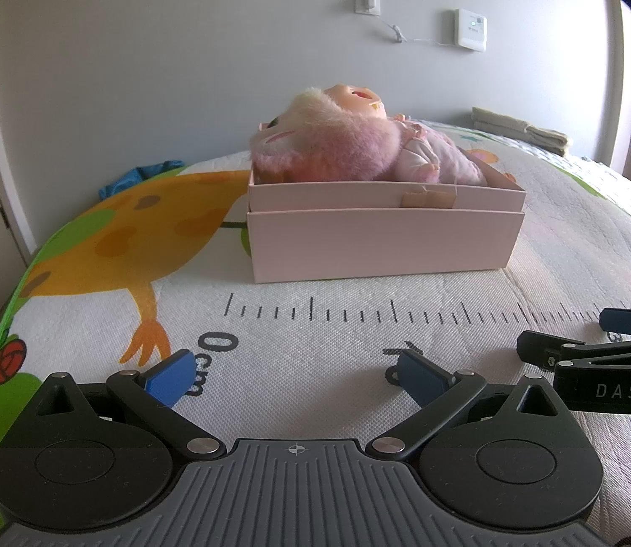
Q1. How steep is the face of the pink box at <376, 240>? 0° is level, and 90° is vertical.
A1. 89 degrees

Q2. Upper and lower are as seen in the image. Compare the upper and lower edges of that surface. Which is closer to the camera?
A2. upper

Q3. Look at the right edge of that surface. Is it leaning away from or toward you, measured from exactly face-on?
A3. away

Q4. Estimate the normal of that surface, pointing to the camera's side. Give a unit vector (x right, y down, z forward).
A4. (0.10, 0.61, -0.79)

